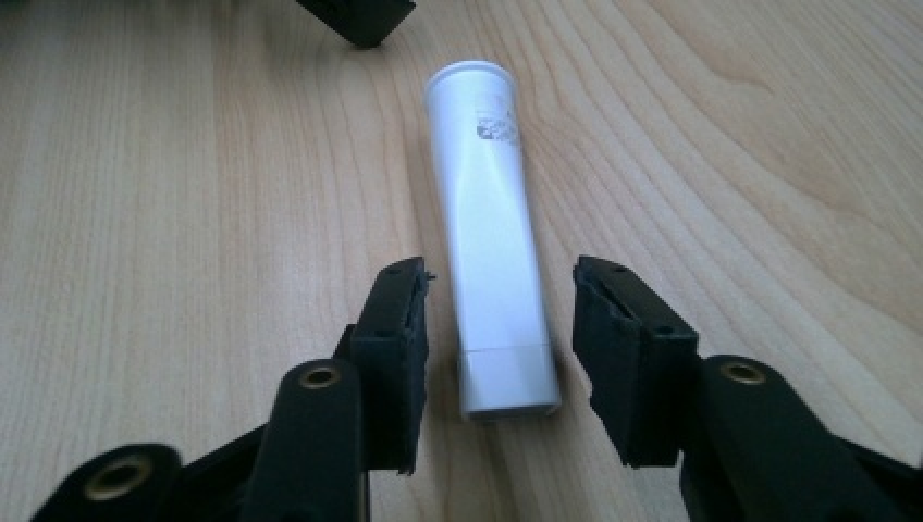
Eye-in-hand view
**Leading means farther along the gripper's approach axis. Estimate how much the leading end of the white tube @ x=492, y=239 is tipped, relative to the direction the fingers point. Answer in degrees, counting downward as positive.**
-47

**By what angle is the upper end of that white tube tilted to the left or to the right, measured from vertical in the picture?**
To the left by 9 degrees.

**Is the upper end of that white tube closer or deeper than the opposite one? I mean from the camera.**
Deeper.

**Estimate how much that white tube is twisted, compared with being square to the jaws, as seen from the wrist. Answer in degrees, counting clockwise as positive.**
-9

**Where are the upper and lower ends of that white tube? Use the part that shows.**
x=464, y=62 and x=518, y=413

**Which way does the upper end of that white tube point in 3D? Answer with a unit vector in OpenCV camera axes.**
(-0.11, -0.90, 0.42)

